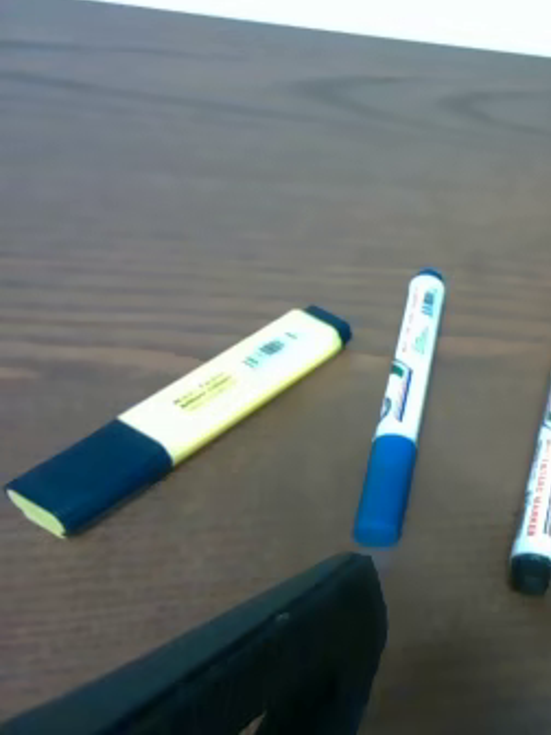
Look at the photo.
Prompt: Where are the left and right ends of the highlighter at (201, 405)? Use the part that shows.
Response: (28, 518) and (338, 315)

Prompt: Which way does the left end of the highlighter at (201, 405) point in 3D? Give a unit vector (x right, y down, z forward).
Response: x=-0.72, y=0.56, z=-0.42

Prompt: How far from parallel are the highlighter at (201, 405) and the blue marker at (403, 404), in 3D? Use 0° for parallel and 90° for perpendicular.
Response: 32 degrees.

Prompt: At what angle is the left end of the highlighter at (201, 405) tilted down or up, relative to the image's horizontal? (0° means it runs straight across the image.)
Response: Down by 33 degrees.

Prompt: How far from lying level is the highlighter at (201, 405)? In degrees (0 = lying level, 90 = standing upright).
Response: 0 degrees.

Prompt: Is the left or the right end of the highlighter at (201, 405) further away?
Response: The right end.

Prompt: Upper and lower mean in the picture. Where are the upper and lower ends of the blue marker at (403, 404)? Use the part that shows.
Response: (430, 269) and (374, 546)

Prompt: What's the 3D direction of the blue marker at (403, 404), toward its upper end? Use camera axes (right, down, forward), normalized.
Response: x=0.24, y=-0.74, z=0.64

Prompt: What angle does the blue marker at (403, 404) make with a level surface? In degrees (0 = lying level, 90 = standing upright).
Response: 2 degrees.

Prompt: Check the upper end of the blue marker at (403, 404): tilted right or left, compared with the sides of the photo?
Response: Right.

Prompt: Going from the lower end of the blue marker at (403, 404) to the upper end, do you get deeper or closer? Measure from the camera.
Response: Deeper.

